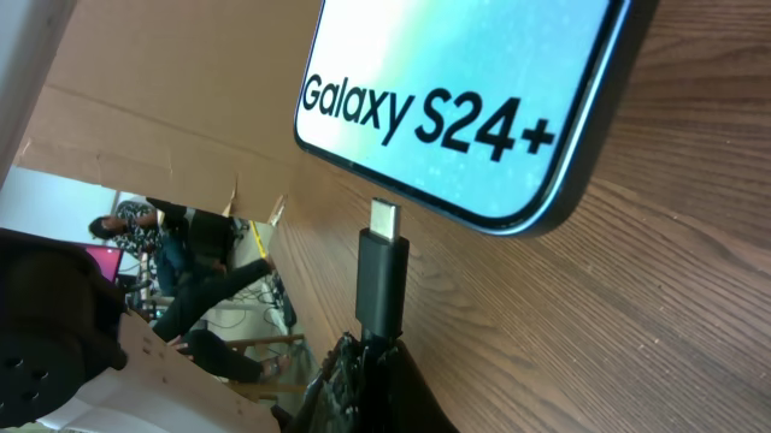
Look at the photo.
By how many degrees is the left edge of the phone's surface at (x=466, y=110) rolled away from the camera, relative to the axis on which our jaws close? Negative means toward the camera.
48
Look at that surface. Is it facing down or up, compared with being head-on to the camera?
up
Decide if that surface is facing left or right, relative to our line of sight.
left
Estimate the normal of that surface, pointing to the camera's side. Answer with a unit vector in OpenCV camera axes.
[-0.74, -0.11, -0.66]
